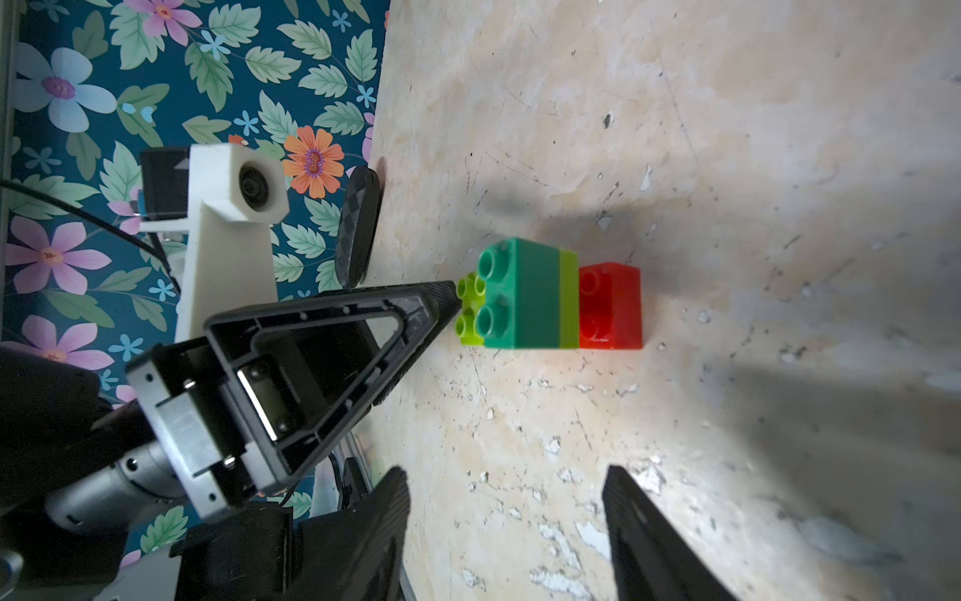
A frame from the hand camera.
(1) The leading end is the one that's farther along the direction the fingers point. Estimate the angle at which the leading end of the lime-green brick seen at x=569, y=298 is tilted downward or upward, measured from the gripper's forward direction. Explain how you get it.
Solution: Ends: upper x=569, y=249; lower x=569, y=348
Axis, lower to upper (right, down, forward): [0.02, -1.00, 0.07]
Fingers: [0.05, -0.46, 0.88]
Result: 58 deg up.
